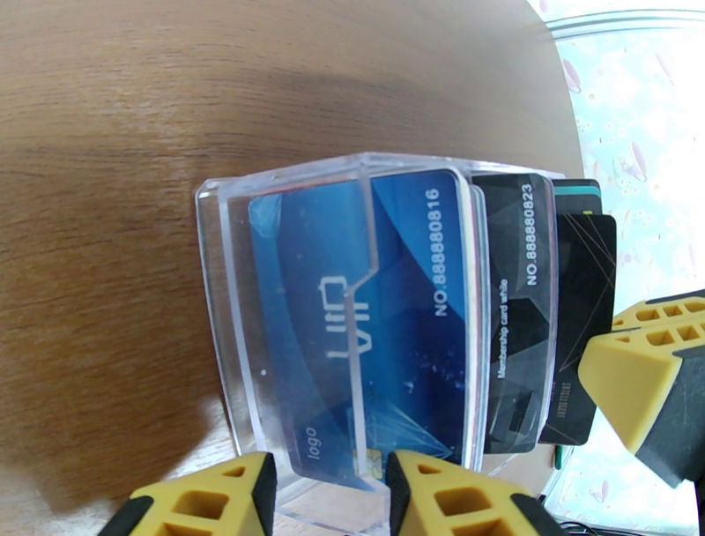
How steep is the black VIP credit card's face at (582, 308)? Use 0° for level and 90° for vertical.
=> 66 degrees.
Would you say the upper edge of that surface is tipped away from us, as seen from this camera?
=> No.
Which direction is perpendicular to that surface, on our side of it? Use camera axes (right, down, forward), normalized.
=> [-0.38, 0.18, -0.91]
